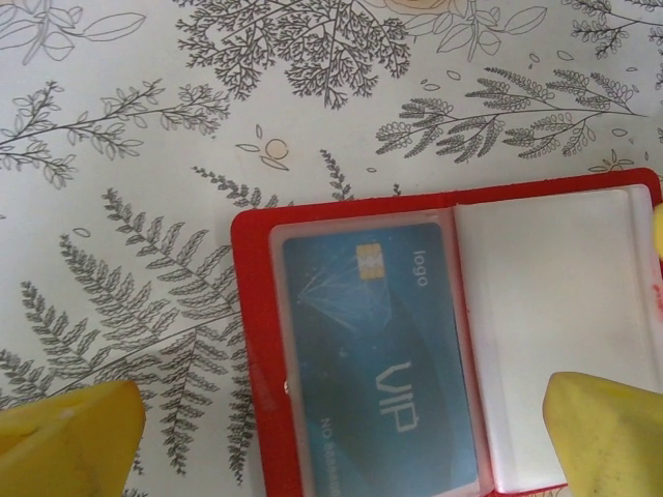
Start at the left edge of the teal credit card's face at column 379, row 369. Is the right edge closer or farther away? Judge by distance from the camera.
Farther away.
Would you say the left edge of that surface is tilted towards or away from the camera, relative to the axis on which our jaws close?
Towards.
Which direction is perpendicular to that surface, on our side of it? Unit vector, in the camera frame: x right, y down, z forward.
(0.18, -0.11, -0.98)
